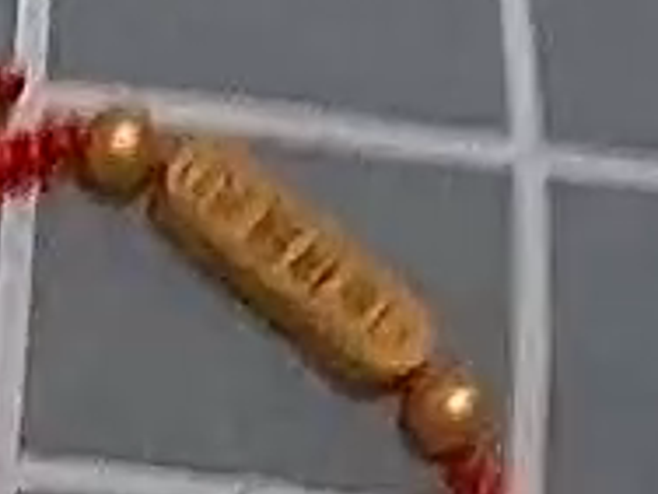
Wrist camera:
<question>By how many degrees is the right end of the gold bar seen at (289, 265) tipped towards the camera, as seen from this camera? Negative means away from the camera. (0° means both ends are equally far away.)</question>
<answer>1</answer>
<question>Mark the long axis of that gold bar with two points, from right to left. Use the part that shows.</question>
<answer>(418, 374) and (161, 155)</answer>
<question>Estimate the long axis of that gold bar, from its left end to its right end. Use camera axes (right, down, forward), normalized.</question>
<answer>x=0.76, y=0.65, z=-0.01</answer>
